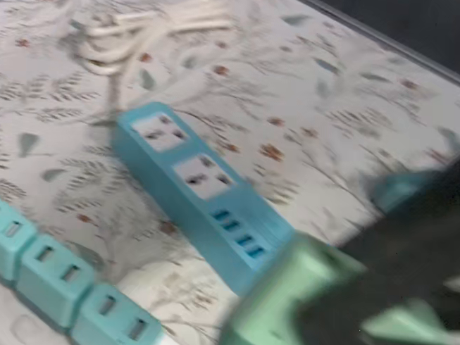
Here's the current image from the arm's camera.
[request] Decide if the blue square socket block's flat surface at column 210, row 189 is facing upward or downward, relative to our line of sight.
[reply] Upward.
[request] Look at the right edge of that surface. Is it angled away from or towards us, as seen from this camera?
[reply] Away from us.
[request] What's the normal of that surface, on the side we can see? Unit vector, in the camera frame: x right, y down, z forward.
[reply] [0.34, -0.64, -0.69]
